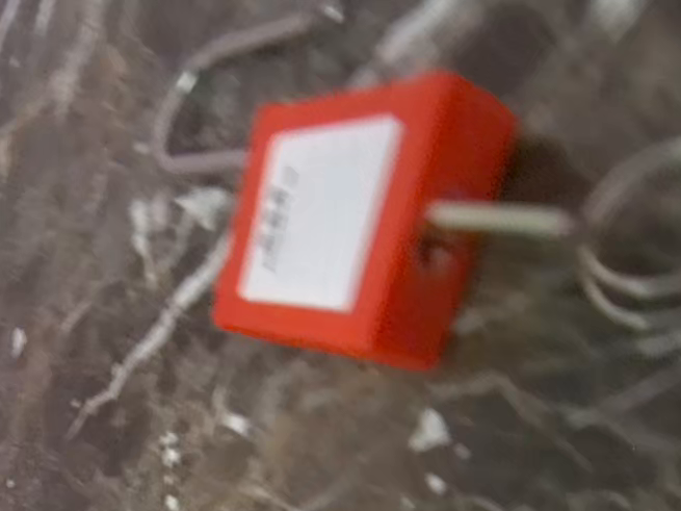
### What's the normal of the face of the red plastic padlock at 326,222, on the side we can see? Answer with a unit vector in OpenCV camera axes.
x=-0.68, y=-0.27, z=-0.69

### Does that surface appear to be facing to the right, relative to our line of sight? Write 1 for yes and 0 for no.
0

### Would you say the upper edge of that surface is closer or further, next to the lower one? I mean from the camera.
further

